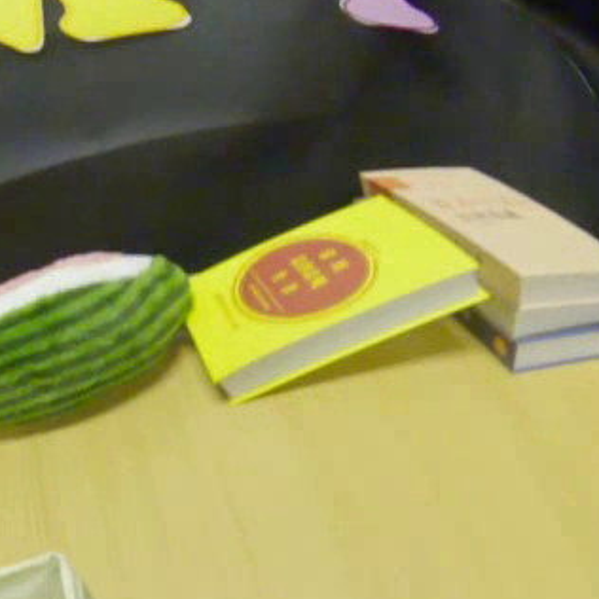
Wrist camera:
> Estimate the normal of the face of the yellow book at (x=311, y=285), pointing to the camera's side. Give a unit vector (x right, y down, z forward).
[-0.36, -0.69, -0.63]
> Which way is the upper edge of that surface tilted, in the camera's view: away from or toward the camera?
Away from the camera.
